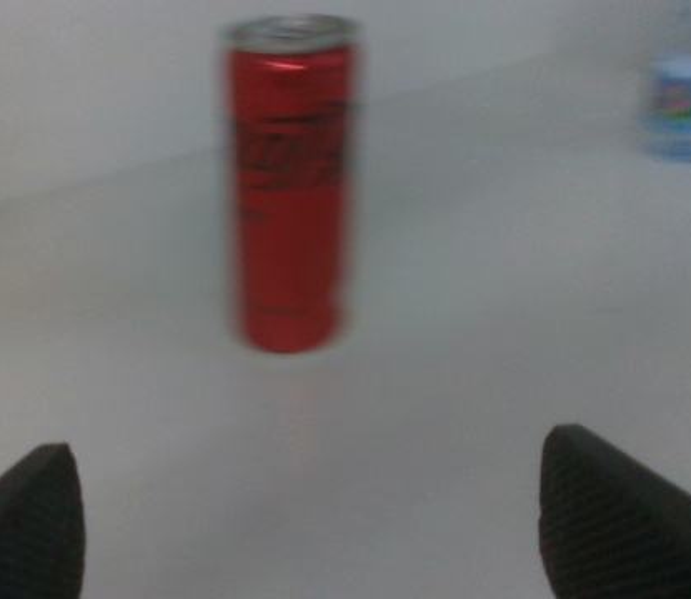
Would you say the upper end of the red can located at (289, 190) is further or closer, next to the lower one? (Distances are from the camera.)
Closer.

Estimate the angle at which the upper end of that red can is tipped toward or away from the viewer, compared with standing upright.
Toward by 7°.

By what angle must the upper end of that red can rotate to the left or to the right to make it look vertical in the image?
Turn it left by 1°.

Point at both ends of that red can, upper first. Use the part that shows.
(291, 15) and (287, 353)

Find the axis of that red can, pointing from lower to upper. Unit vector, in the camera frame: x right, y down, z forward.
[0.05, -0.79, -0.61]

